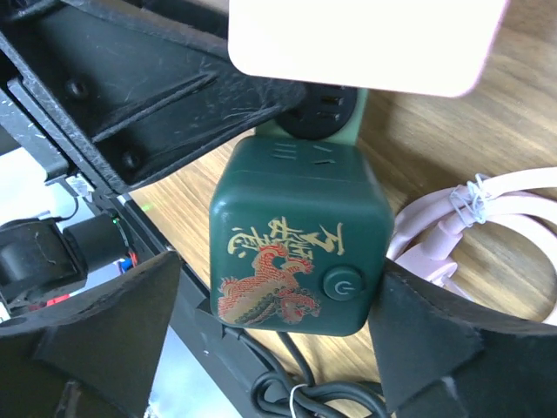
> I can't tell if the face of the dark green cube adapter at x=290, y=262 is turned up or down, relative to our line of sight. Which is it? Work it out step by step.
Normal (right, down, forward): [-0.06, 0.43, -0.90]
Result: Down
